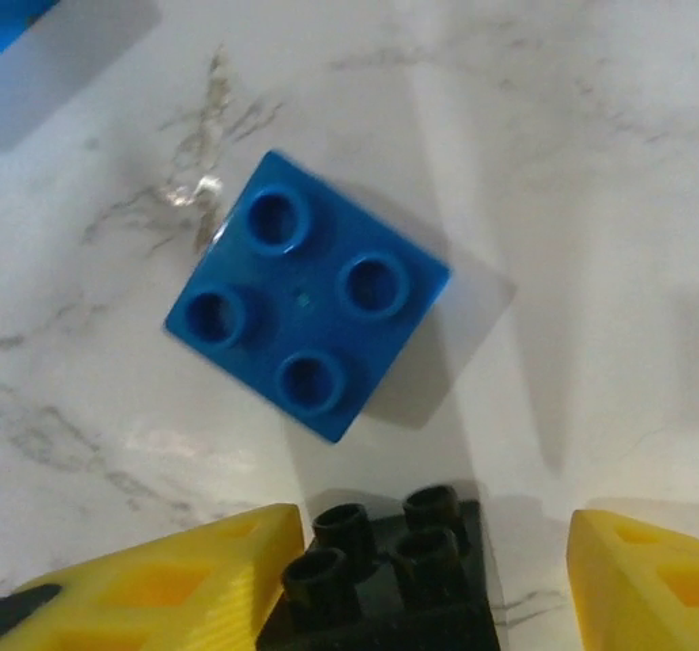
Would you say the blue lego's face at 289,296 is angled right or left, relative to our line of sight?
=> Left
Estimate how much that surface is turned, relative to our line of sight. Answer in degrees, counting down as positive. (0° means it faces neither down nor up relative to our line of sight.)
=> 1
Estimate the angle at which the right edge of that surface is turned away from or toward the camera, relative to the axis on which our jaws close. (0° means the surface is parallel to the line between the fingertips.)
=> 1° away from the camera
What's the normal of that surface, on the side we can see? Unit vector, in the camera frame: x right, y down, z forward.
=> x=-0.14, y=0.07, z=-0.99
